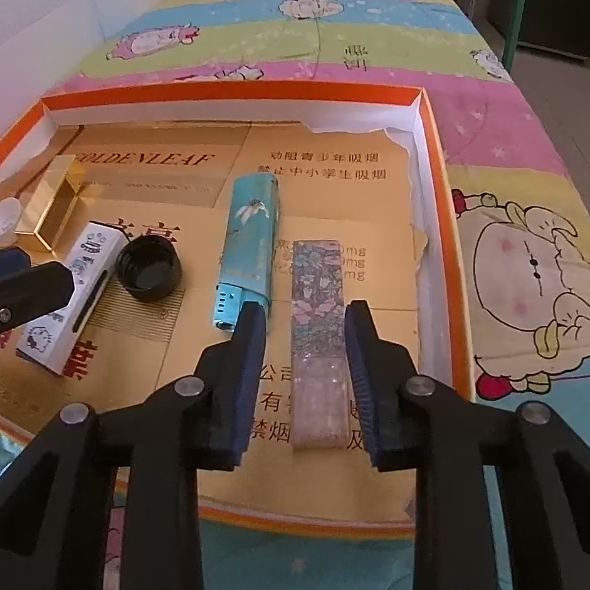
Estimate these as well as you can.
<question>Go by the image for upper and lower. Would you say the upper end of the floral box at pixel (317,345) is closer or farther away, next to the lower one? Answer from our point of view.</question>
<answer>Farther away.</answer>
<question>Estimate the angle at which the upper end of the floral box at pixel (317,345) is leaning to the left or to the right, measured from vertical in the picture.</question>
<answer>Left by 1°.</answer>
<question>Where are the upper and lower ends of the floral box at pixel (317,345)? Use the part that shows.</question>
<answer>(316,239) and (319,450)</answer>
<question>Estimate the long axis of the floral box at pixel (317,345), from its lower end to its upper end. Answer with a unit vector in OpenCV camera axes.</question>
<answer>(0.02, -0.88, 0.48)</answer>
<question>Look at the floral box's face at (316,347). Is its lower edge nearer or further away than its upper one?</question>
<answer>Nearer.</answer>
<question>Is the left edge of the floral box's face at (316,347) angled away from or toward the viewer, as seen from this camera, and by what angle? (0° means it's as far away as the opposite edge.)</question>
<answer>Away by 2°.</answer>
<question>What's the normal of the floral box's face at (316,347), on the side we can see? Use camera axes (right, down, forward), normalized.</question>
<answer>(-0.08, -0.48, -0.87)</answer>
